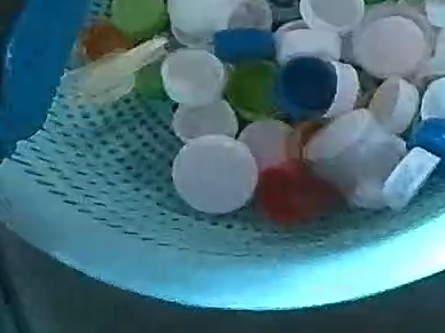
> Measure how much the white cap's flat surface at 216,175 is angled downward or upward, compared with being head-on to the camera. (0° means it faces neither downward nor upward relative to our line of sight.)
0°
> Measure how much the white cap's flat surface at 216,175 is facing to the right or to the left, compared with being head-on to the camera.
10° to the left
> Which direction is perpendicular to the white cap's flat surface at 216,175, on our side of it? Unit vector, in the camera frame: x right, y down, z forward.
x=-0.17, y=-0.02, z=-0.99
